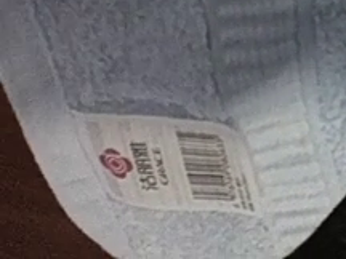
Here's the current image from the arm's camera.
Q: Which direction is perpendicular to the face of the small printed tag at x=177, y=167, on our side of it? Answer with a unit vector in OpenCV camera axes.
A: (-0.32, 0.55, -0.77)
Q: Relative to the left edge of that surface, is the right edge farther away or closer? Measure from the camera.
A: Closer.
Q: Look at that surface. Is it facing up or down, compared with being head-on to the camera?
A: Down.
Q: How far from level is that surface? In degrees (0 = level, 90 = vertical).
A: 2 degrees.
